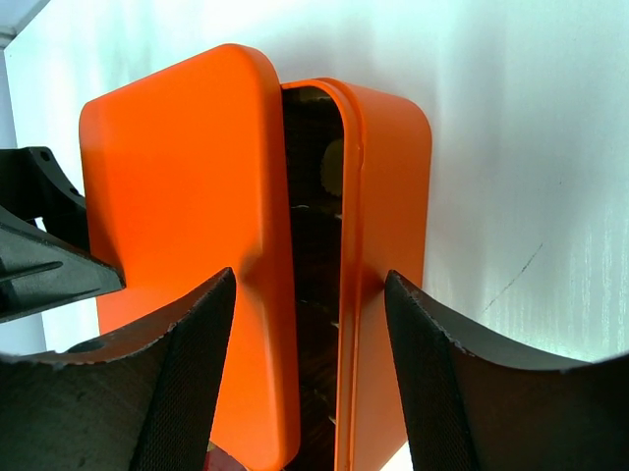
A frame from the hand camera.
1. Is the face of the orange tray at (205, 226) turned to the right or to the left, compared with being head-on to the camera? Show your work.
Normal (right, down, forward): (-0.66, 0.15, -0.74)
Result: left
